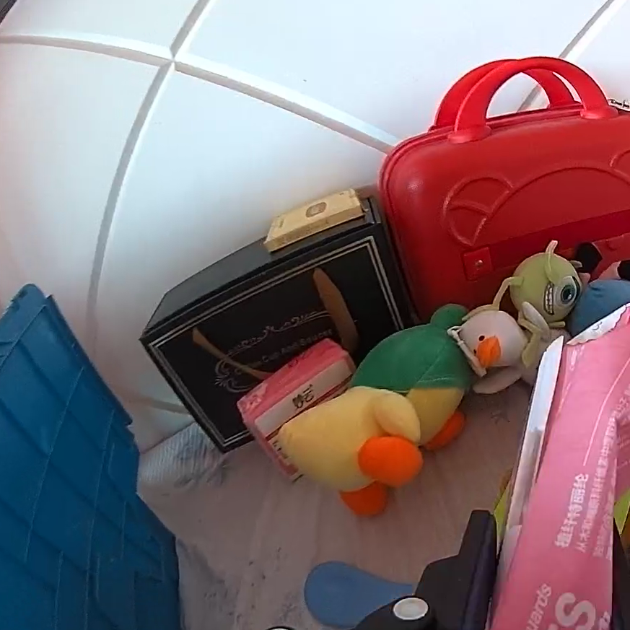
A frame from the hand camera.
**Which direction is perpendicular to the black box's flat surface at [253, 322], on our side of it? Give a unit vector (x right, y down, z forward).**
x=-0.02, y=0.42, z=-0.91

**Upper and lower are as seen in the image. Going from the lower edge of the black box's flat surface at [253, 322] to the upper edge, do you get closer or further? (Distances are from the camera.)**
closer

